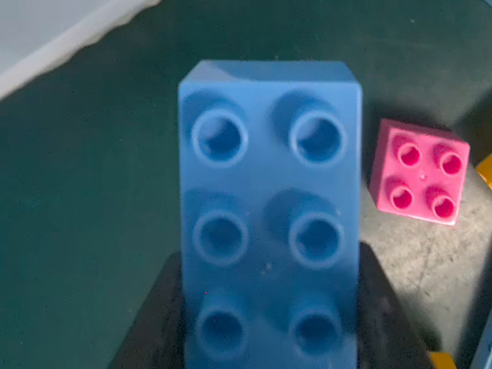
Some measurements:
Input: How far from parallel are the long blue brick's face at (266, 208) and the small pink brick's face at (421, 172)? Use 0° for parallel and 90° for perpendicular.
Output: 3°
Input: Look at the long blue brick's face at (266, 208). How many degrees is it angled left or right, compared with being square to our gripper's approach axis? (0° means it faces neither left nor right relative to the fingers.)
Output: left by 2°
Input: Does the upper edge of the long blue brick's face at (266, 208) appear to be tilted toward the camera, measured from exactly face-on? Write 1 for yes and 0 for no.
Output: 1
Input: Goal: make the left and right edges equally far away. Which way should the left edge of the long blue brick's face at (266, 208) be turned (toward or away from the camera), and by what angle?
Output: turn it toward the camera by 1°
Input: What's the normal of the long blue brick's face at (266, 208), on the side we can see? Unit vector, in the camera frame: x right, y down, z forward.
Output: x=-0.06, y=0.33, z=-0.94
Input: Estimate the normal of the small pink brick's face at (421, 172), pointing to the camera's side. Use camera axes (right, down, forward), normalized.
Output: x=-0.12, y=0.30, z=-0.95
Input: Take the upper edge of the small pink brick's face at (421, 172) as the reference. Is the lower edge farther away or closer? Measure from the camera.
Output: farther away
